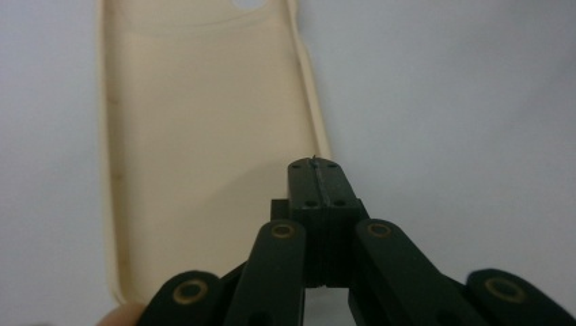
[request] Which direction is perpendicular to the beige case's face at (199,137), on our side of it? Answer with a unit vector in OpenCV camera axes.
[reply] x=0.06, y=-0.25, z=-0.97
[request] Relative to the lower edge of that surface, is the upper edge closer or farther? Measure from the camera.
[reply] Farther.
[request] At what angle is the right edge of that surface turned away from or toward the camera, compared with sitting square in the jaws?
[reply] Away from the camera by 3 degrees.
